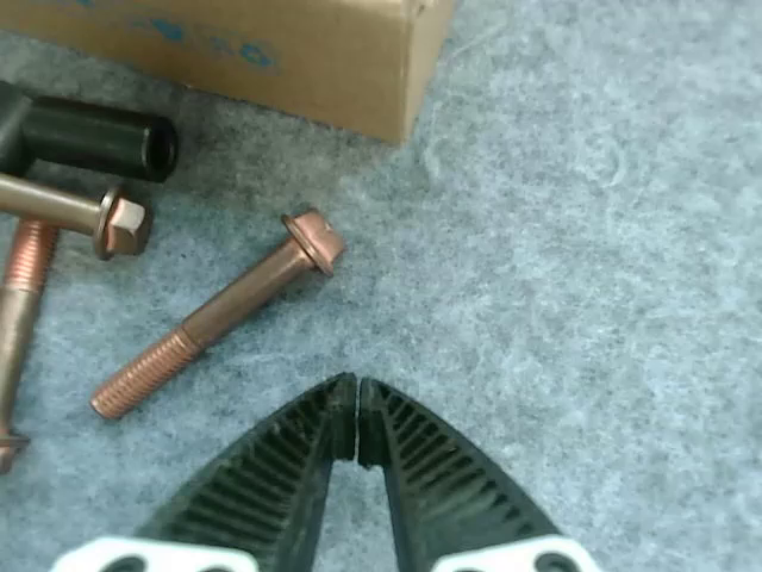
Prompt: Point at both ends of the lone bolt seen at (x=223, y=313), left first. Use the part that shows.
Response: (x=95, y=411) and (x=333, y=229)

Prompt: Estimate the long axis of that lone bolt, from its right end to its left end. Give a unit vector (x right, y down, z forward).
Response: [-0.79, 0.62, -0.04]

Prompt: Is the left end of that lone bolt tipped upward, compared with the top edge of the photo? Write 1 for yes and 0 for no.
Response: 0

